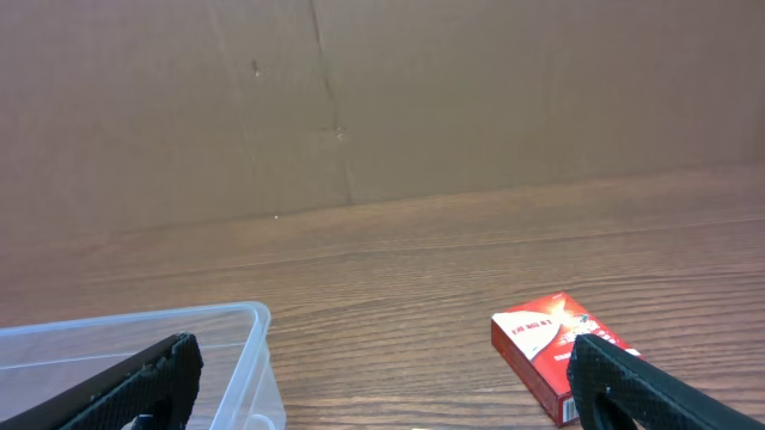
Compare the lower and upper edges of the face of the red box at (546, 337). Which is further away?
the upper edge
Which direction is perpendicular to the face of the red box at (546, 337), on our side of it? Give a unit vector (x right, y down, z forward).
(-0.15, -0.89, -0.44)
